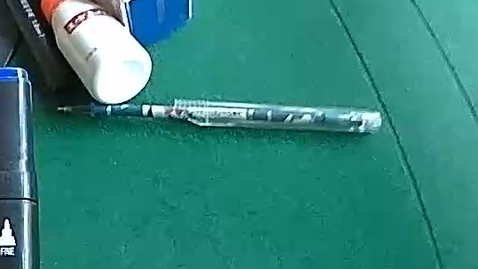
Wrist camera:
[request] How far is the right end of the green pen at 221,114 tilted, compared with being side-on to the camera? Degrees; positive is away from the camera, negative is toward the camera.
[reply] 4
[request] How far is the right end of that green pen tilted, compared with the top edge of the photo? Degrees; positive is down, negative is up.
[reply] 3
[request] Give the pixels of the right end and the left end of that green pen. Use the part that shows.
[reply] 382,124 and 58,108
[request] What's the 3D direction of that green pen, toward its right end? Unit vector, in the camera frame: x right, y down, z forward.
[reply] x=0.99, y=0.04, z=0.10
